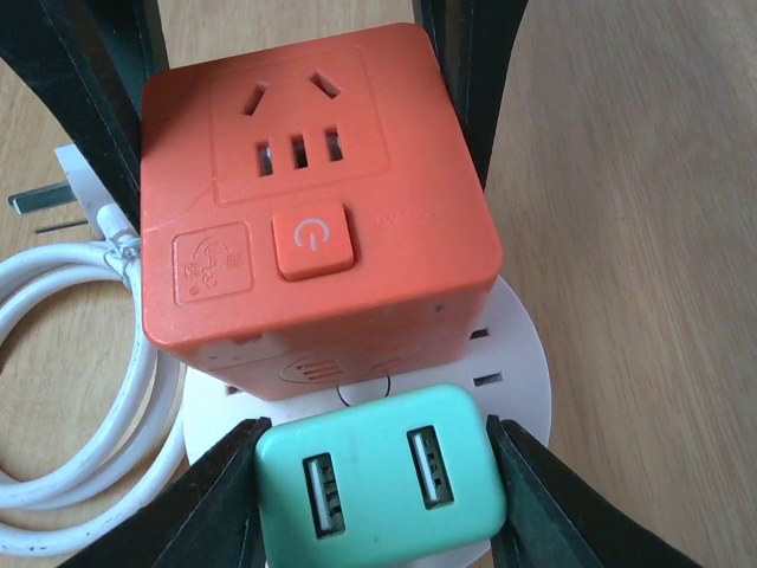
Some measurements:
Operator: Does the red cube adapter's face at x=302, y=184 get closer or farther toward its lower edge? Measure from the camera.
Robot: closer
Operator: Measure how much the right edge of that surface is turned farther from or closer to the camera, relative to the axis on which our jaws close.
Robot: closer by 3 degrees
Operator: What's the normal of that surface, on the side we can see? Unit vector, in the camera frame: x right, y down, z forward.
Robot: (-0.06, -0.36, -0.93)
